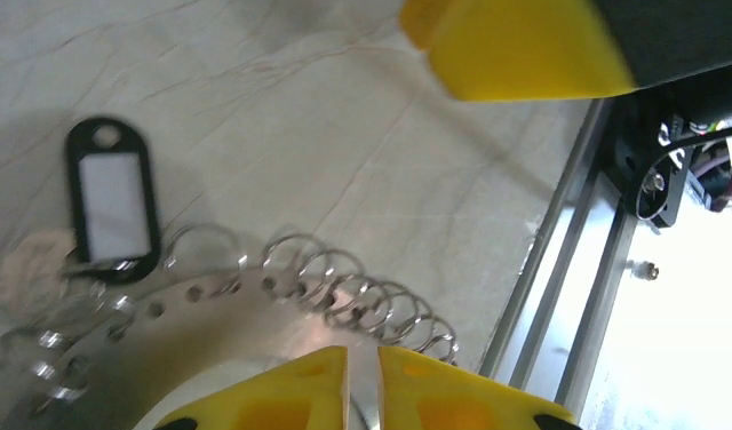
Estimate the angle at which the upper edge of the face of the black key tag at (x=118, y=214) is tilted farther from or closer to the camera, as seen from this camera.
10 deg farther.
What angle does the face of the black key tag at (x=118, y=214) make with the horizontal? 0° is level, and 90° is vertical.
2 deg.
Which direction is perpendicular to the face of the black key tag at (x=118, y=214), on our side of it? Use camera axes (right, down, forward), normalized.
(0.53, -0.18, -0.83)
